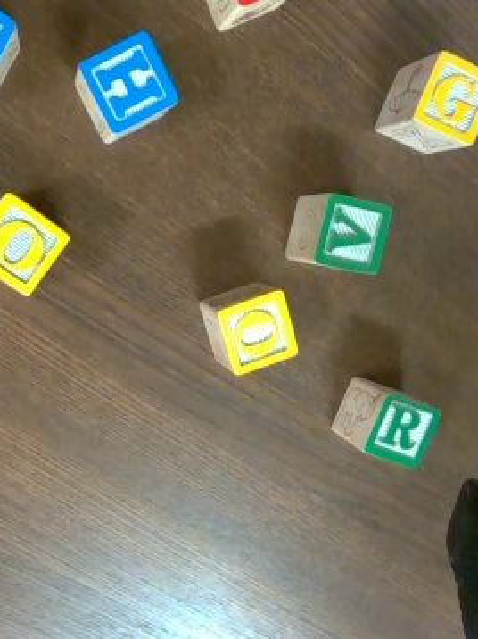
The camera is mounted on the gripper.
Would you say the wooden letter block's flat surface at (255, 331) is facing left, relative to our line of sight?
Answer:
nope
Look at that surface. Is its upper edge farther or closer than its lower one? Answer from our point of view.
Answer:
closer
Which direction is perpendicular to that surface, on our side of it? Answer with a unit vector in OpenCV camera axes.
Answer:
x=0.30, y=0.17, z=-0.94
